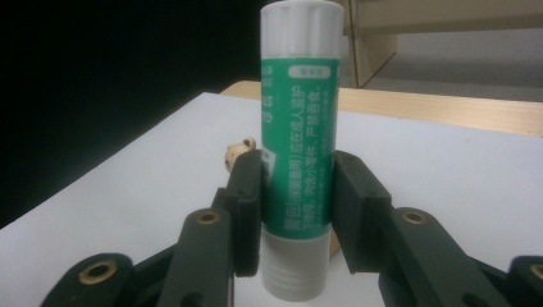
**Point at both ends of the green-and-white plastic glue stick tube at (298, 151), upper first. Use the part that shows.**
(305, 0) and (291, 300)

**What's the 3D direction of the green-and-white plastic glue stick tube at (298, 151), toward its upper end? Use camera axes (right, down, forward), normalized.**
[0.02, -0.97, -0.24]

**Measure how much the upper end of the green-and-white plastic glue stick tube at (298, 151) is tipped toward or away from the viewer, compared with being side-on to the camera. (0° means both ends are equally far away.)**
toward by 17°

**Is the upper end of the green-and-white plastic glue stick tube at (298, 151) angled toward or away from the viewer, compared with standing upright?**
away

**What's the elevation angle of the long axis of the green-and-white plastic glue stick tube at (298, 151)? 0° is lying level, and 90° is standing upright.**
62°

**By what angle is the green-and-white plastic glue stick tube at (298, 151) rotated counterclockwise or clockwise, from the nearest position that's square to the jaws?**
CW by 1°

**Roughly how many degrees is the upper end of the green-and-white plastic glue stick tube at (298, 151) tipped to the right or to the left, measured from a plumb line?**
right by 18°

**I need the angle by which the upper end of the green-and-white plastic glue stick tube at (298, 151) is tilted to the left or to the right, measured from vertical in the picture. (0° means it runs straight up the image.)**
right by 3°

